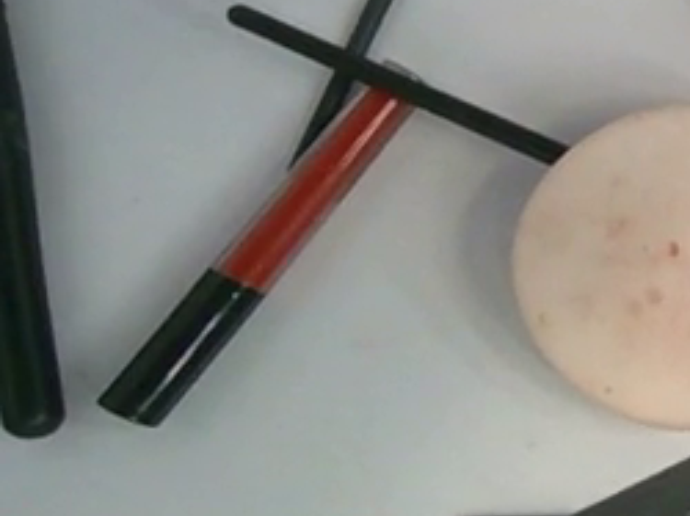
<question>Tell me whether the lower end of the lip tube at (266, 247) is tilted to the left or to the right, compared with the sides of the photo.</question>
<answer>to the left</answer>
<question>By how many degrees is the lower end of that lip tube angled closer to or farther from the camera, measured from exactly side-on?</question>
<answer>2 deg closer to the camera</answer>
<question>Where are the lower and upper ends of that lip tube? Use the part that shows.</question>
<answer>(125, 419) and (390, 93)</answer>
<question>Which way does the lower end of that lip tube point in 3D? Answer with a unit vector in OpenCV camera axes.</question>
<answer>[-0.53, 0.84, -0.04]</answer>
